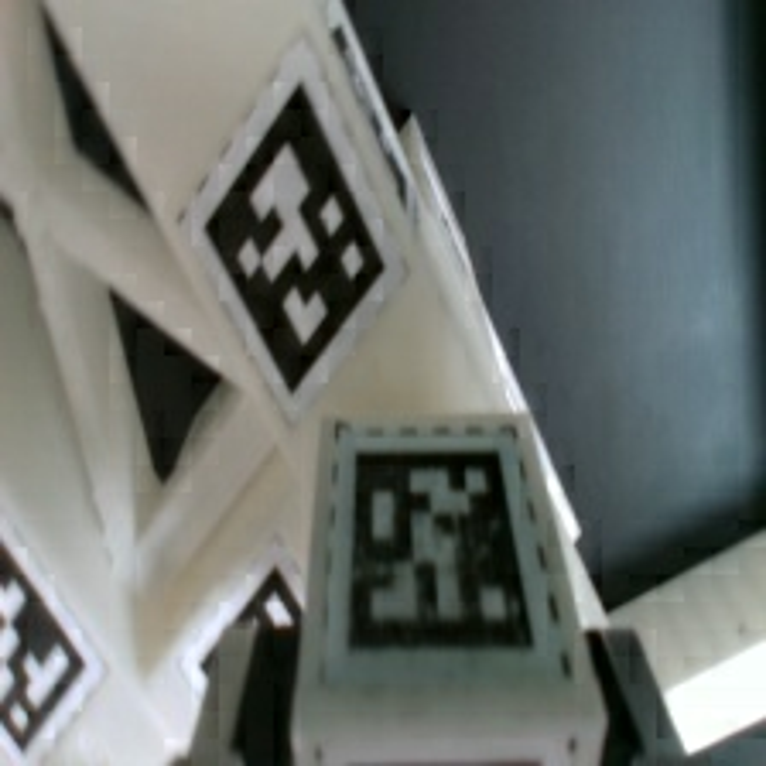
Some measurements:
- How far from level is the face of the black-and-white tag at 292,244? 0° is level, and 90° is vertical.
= 3 deg.
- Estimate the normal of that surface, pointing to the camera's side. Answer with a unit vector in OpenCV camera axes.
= [-0.04, 0.37, -0.93]
